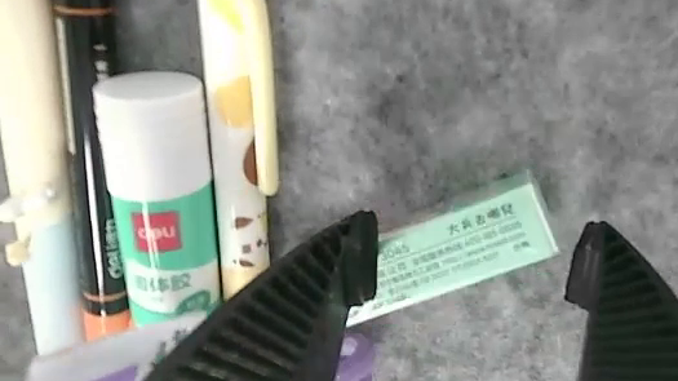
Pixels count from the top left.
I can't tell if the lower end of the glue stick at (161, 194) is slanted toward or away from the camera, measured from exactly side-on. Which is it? away from the camera
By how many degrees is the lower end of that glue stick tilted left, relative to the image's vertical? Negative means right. -6
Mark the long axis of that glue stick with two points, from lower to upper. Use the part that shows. (175, 319) and (147, 71)
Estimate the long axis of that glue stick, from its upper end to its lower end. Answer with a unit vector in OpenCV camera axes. x=0.02, y=0.92, z=0.39
